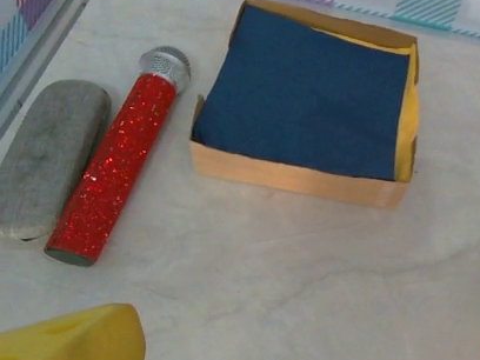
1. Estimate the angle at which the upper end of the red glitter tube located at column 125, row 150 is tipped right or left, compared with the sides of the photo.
right by 27 degrees
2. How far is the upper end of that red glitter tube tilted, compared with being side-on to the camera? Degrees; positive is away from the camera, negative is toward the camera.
25
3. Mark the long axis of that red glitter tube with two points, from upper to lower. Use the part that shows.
column 177, row 48 and column 67, row 263
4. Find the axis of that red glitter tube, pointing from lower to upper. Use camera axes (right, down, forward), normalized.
(0.28, -0.86, 0.43)
